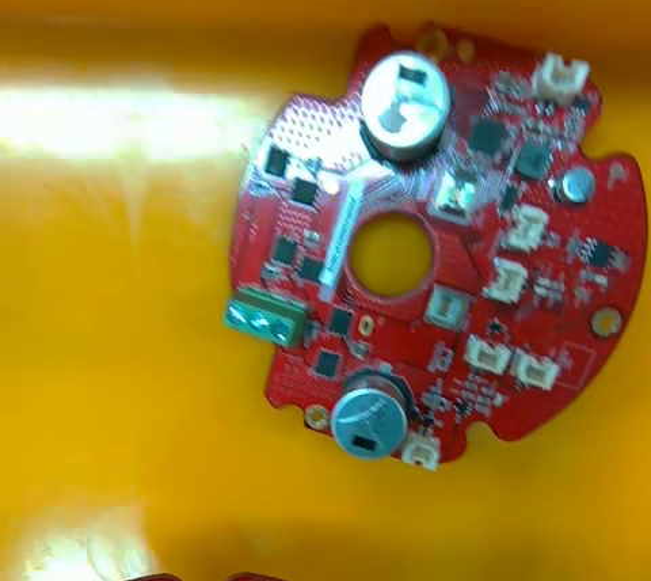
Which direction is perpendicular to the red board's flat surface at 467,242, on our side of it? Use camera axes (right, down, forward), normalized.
[-0.14, 0.06, -0.99]
